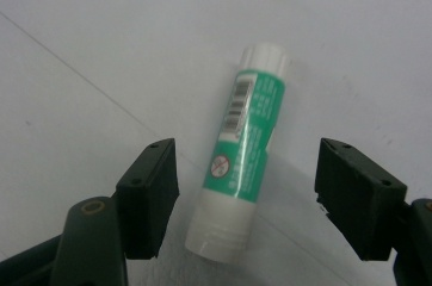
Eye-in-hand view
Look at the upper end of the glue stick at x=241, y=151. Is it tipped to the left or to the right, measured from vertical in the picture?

right

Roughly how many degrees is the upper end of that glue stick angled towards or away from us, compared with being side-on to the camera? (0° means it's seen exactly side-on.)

10 deg away

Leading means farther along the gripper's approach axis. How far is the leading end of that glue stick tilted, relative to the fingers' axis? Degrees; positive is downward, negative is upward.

-62

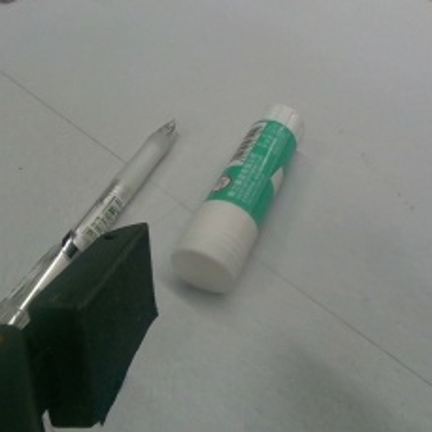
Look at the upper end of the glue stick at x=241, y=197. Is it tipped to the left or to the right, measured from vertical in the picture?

right

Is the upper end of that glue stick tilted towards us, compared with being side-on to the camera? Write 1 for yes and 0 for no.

0

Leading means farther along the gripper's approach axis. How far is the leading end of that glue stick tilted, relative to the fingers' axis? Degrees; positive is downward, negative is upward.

-34

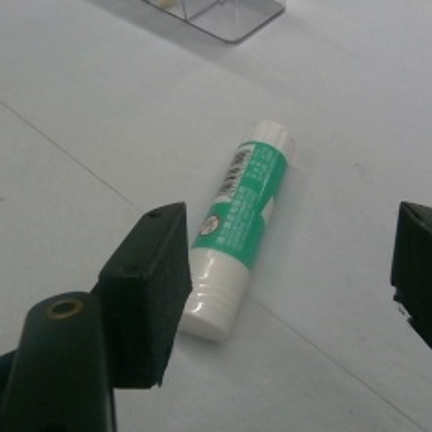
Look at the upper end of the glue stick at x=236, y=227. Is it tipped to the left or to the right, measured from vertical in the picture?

right

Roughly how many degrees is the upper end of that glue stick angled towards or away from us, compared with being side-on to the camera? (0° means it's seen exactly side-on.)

30 deg away

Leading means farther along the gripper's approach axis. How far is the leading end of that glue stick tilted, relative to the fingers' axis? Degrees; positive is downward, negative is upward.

-40

